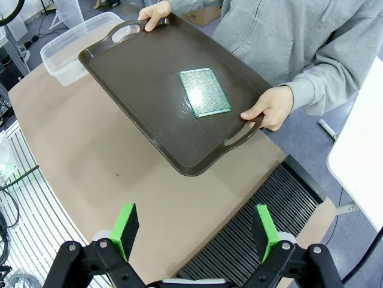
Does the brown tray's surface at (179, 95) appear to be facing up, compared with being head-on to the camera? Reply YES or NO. YES
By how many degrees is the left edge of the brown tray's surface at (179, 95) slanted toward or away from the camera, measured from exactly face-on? 7 degrees toward
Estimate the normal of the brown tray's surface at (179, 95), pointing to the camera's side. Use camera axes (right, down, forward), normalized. [0.15, -0.39, -0.91]
